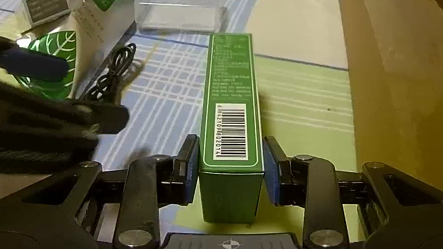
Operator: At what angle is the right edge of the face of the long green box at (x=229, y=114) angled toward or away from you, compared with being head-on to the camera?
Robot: toward by 1 degree
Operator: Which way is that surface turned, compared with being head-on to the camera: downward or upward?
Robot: up
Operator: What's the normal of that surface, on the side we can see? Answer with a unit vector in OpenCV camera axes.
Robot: x=-0.03, y=-0.65, z=-0.76
